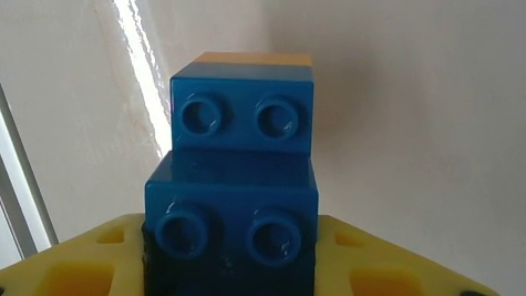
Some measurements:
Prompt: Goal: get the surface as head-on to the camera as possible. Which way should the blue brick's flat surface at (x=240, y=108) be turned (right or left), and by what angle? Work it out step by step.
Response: Normal (right, down, forward): x=-0.03, y=0.22, z=-0.97
Result: turn it 5° right

